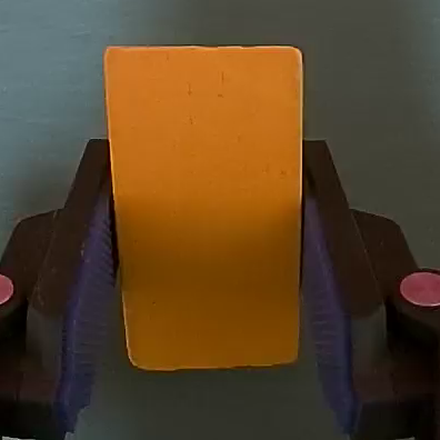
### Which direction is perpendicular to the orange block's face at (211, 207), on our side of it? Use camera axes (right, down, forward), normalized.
(0.02, 0.45, -0.89)

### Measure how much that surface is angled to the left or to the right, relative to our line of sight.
0 degrees

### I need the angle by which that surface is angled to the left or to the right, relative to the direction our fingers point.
0 degrees

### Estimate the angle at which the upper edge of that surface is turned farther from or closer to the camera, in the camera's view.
closer to the camera by 26 degrees

